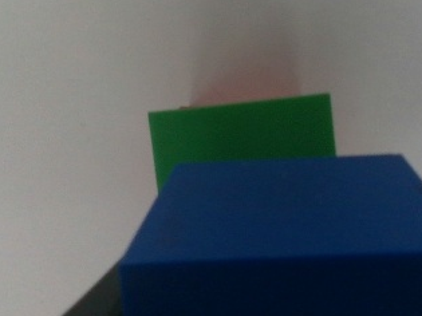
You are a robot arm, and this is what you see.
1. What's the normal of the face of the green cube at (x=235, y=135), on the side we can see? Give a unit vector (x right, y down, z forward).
[-0.08, 0.08, -0.99]
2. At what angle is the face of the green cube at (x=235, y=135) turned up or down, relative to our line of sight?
2° down
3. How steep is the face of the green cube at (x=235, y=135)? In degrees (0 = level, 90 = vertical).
2°
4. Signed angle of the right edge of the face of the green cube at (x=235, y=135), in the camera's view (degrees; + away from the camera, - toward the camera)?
-2
